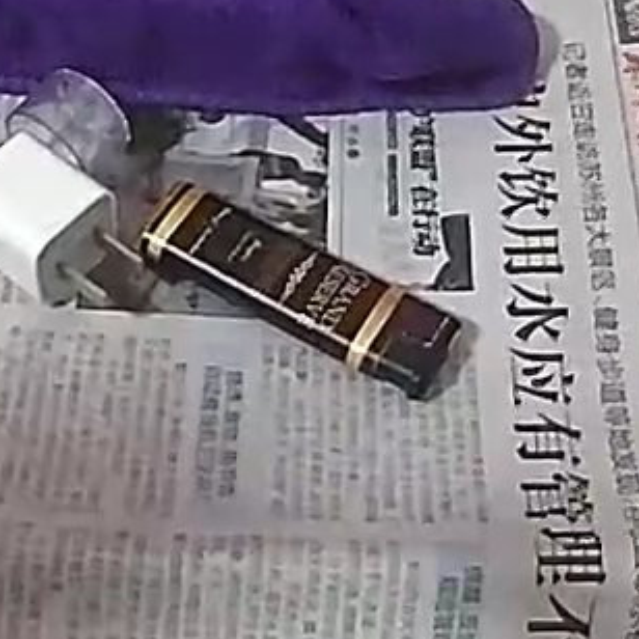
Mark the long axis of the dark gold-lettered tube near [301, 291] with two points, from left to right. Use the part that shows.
[150, 209] and [453, 370]
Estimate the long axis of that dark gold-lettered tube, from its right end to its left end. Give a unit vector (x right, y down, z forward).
[-0.86, -0.46, 0.20]
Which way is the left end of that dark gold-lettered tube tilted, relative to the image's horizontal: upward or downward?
upward
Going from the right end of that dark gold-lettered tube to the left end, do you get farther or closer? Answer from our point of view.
farther
